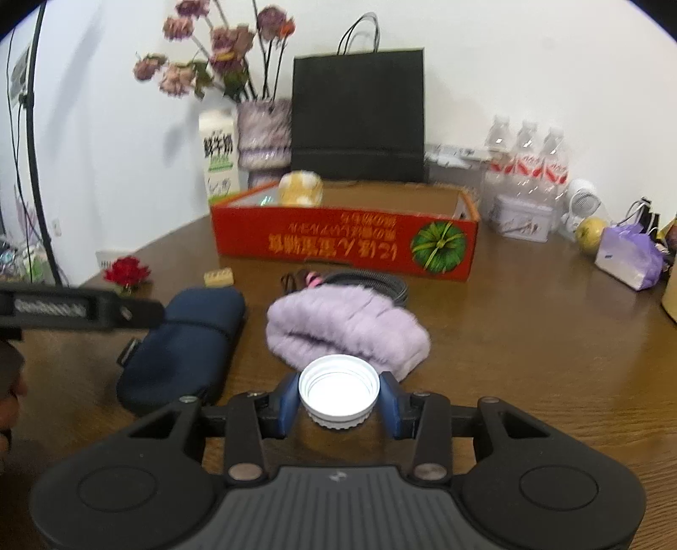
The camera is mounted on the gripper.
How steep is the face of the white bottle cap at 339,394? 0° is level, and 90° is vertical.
5 degrees

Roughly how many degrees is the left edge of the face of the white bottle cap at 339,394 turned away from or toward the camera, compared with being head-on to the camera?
3 degrees away

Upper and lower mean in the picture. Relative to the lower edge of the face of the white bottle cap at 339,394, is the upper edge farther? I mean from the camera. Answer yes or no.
yes

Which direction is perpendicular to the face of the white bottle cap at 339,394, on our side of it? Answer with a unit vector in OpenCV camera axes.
[-0.05, -0.87, -0.50]

